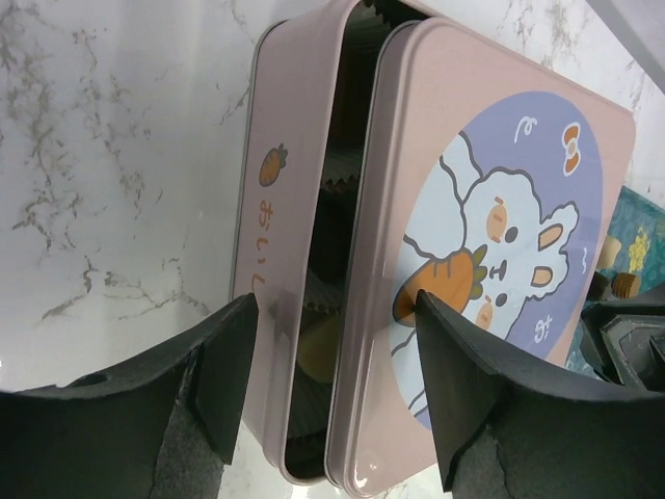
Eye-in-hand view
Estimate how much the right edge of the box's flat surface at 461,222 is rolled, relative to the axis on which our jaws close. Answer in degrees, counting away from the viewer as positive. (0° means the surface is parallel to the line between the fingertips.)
35
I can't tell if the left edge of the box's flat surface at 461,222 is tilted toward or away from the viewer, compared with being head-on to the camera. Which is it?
toward
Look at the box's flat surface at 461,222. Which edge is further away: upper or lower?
lower
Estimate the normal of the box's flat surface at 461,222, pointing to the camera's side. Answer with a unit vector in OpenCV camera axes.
(0.56, 0.24, -0.79)
